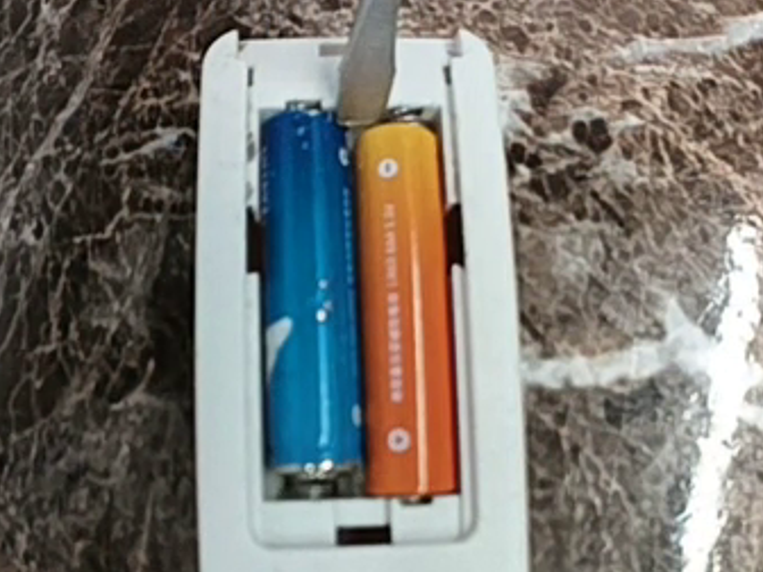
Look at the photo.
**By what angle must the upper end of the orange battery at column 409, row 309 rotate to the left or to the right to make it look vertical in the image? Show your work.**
Ends: upper column 398, row 122; lower column 417, row 497
Result: Turn it 3° to the right.

